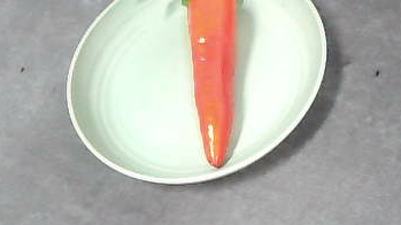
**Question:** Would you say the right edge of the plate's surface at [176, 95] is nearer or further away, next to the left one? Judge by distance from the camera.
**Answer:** Nearer.

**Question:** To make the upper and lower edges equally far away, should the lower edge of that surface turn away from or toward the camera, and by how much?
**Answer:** Turn it away from the camera by 38°.

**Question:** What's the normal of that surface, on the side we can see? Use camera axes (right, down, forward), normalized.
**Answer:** (-0.23, -0.57, -0.79)

